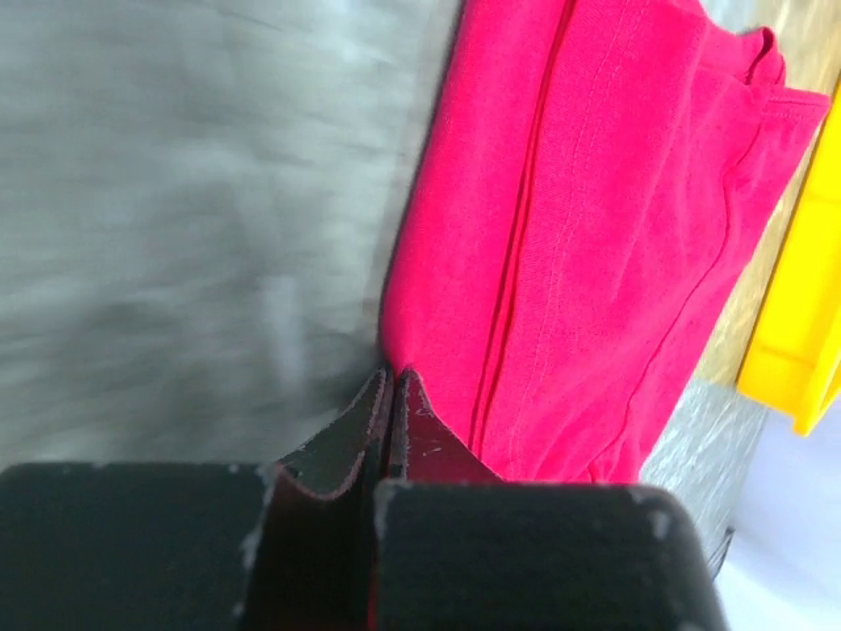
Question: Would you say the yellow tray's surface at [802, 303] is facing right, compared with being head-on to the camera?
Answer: no

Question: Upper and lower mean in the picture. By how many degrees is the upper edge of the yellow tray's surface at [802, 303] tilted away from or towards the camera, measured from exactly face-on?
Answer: 8° towards the camera

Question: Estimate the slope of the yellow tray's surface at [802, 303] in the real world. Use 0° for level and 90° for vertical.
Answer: 79°

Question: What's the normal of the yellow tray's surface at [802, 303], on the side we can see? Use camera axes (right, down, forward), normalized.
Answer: x=-0.86, y=0.14, z=-0.49

